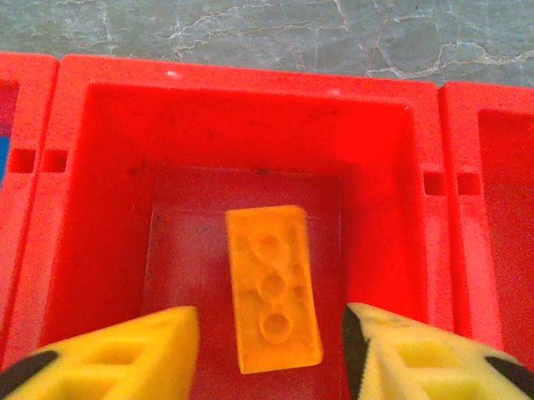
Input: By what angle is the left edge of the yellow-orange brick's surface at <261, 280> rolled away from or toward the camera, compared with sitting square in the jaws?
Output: 4 degrees toward.
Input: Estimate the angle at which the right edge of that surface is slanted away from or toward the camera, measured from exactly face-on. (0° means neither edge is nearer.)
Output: 2 degrees away.
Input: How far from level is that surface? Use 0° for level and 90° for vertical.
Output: 1 degree.
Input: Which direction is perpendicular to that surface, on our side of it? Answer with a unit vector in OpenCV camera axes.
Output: [0.05, -0.23, -0.97]
